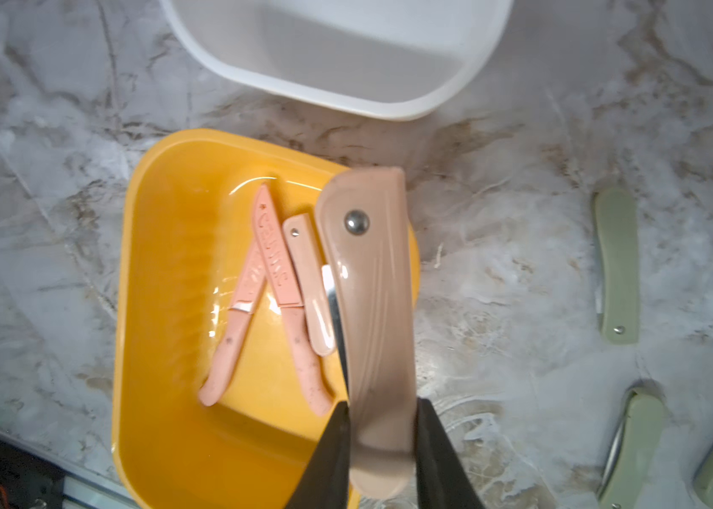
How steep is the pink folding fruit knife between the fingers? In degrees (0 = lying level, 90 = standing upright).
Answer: 4°
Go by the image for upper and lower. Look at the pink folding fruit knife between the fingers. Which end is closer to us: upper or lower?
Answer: upper
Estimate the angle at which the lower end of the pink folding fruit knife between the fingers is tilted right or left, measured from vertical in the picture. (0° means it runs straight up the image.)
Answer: 6° right
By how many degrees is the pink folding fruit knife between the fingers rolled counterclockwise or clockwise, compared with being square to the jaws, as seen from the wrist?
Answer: 6° counterclockwise
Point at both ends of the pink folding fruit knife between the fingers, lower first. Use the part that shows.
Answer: (392,498) and (359,168)
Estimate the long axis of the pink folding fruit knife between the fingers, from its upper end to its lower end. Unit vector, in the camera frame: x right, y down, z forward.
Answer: [0.11, 0.96, 0.24]
